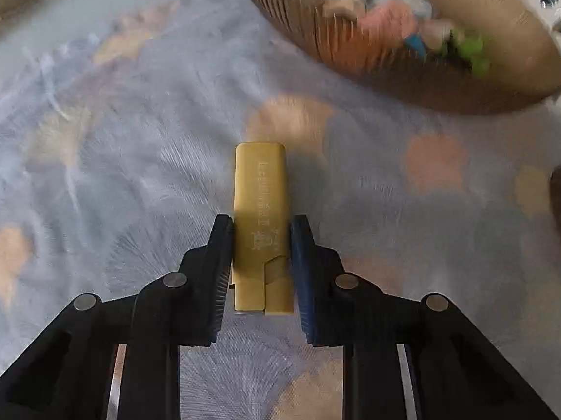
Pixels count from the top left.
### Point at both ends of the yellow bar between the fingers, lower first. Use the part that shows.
(x=261, y=314) and (x=259, y=142)

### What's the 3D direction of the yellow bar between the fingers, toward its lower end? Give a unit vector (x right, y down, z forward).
(0.04, 0.94, -0.33)

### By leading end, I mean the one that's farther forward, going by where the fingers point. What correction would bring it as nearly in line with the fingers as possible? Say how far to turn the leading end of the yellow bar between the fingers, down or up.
turn it 44 degrees down

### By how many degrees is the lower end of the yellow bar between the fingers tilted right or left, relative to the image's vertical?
1 degree right

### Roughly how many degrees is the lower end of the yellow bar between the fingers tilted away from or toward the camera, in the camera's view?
17 degrees toward the camera

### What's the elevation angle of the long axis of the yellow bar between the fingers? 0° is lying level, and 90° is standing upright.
3 degrees

